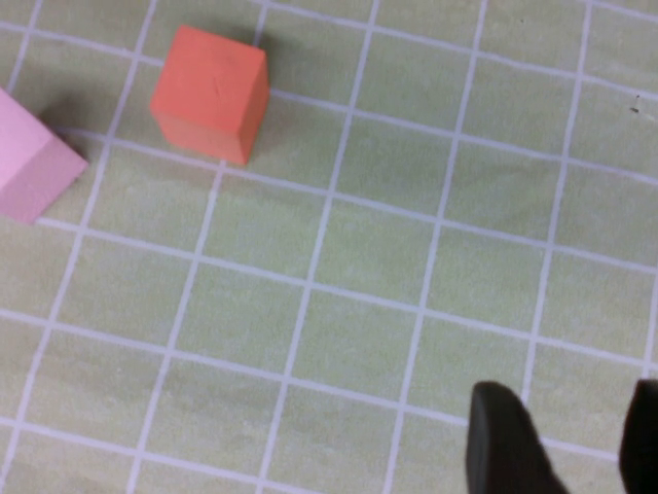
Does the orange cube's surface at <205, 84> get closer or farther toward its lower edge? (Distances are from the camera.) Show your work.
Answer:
Normal (right, down, forward): (0.05, -0.18, -0.98)
Result: closer
